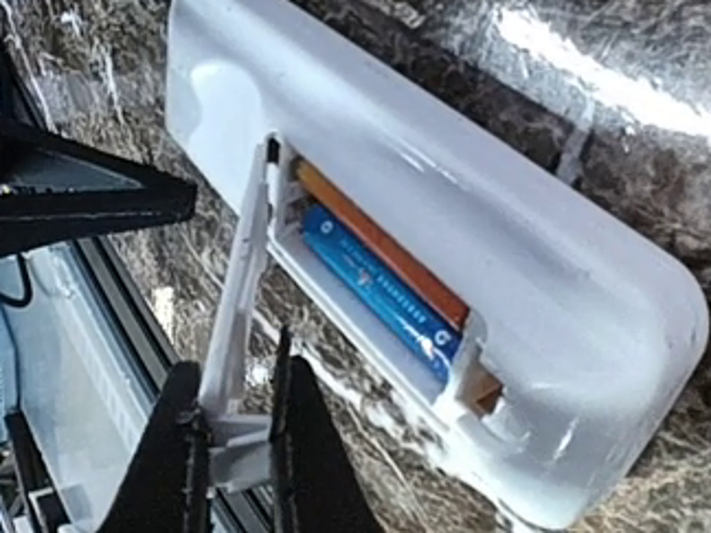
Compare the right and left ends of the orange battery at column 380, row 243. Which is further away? Left.
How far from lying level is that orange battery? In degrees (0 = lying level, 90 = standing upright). 1°.
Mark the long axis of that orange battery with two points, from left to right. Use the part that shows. column 294, row 163 and column 467, row 322
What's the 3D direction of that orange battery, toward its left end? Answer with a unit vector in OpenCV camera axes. [-0.58, -0.58, 0.57]
